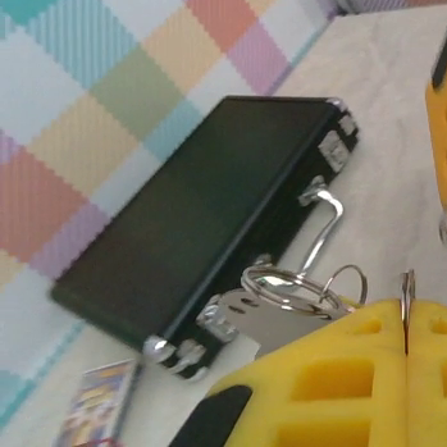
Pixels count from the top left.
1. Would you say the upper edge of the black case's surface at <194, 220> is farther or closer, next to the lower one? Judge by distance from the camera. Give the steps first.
Normal (right, down, forward): (-0.57, -0.60, -0.57)
Result: Farther
